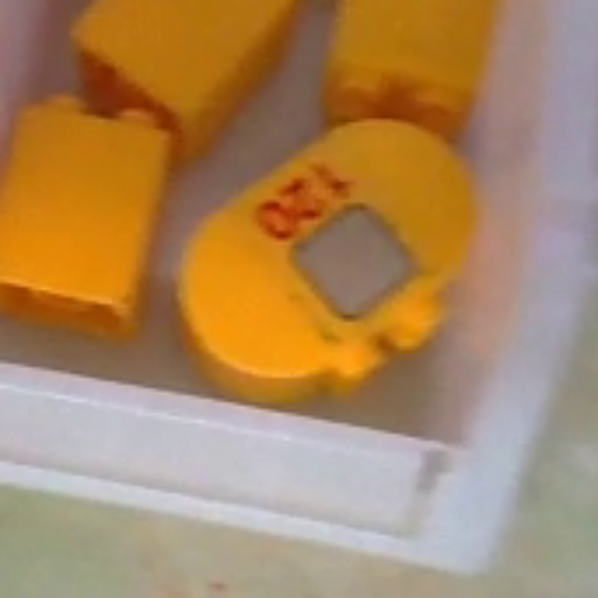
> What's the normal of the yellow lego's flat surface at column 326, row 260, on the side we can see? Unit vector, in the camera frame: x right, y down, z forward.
[0.06, -0.25, -0.97]
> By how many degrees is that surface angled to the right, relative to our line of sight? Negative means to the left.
5
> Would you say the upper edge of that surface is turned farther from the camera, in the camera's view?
Yes
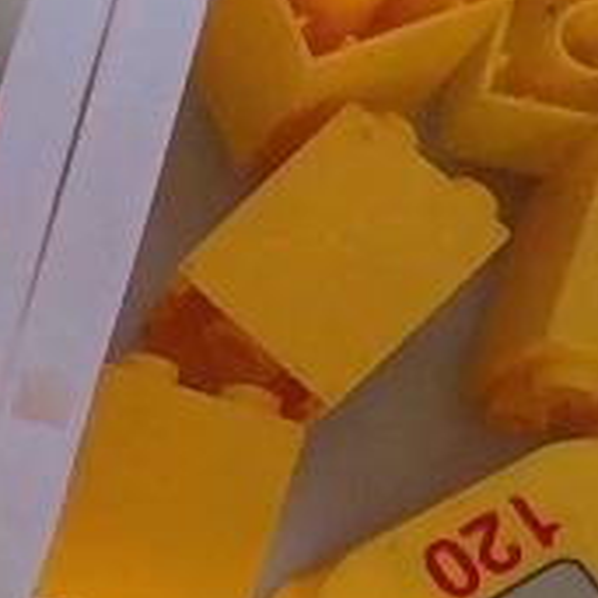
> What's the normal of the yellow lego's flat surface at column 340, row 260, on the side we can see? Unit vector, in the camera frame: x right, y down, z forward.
[0.27, -0.31, -0.91]
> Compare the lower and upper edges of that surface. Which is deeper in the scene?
Upper
